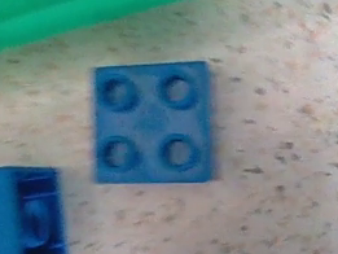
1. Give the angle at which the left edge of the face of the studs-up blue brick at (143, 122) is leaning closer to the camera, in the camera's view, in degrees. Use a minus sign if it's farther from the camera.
-11
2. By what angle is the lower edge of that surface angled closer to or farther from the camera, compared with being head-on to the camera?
closer by 5 degrees
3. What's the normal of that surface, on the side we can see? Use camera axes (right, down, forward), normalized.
[-0.14, -0.07, -0.99]
